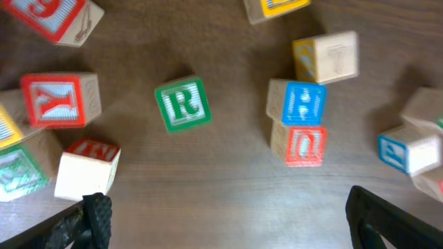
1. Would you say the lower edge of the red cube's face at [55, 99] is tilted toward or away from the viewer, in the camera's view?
Away
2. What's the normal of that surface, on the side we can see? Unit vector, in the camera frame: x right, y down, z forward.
[0.17, 0.27, -0.95]
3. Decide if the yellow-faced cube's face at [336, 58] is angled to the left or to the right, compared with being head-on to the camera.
Right
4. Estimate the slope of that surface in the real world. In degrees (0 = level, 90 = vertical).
3°
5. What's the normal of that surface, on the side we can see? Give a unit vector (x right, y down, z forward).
[0.16, 0.32, -0.93]
